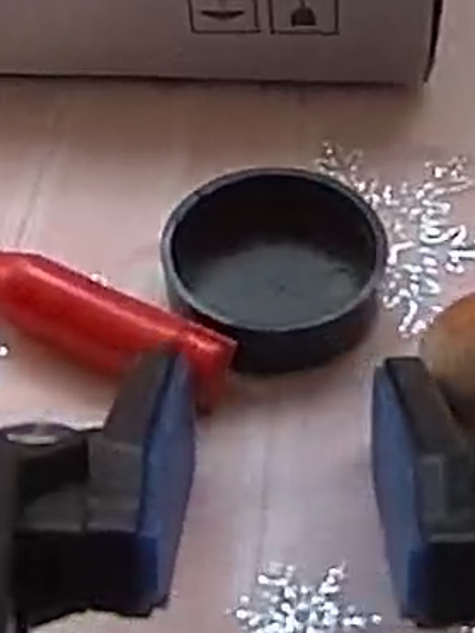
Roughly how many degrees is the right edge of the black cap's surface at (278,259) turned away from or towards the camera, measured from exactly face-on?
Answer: 5° towards the camera.
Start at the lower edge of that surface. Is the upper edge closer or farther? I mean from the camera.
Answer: Farther.
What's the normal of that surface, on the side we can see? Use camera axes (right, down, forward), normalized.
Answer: (-0.10, -0.54, -0.83)
